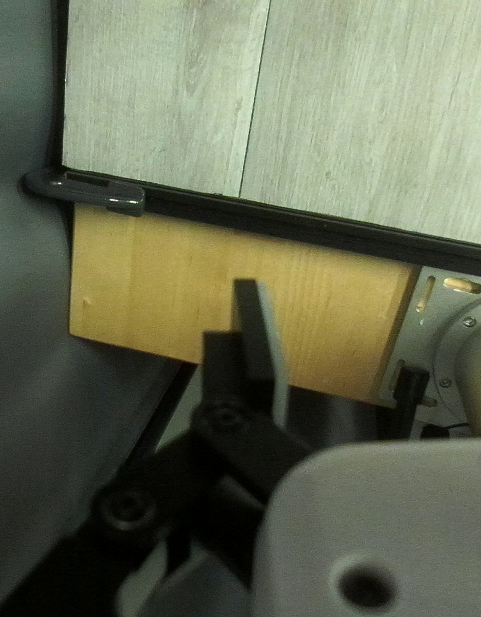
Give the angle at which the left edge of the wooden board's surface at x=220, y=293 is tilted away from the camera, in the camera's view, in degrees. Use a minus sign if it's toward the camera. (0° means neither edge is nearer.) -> 14
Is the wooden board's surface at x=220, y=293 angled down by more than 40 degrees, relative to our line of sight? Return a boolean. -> false
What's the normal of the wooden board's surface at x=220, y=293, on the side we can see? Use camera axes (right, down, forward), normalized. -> [-0.19, 0.36, -0.91]
